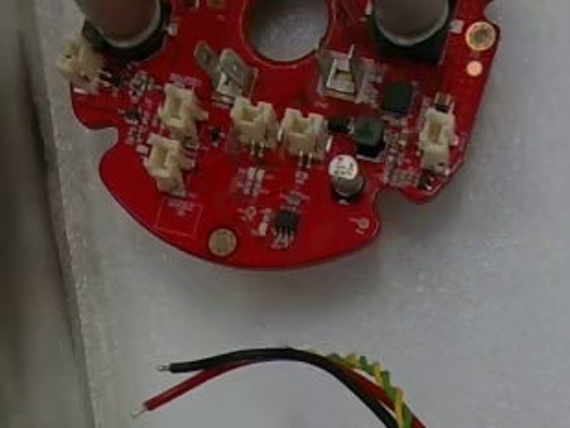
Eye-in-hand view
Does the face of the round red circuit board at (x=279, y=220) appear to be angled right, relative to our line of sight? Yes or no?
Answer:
no
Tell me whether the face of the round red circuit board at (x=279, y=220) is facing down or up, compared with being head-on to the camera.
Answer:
up
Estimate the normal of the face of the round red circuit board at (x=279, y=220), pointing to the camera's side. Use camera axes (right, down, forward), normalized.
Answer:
x=-0.28, y=-0.45, z=-0.85
